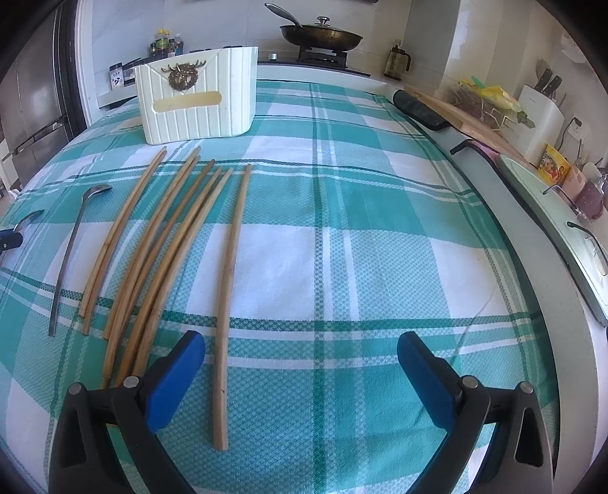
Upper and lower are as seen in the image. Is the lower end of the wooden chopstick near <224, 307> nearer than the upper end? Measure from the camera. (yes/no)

Yes.

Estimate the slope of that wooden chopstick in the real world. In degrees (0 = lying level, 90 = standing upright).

2°.

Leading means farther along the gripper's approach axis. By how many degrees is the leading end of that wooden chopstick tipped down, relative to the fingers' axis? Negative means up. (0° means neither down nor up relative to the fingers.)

-38

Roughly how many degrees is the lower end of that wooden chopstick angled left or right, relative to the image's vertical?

6° left.

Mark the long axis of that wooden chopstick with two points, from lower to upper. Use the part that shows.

<220, 450> and <248, 164>

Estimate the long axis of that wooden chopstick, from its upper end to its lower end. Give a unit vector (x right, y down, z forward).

[0.08, 0.75, -0.66]

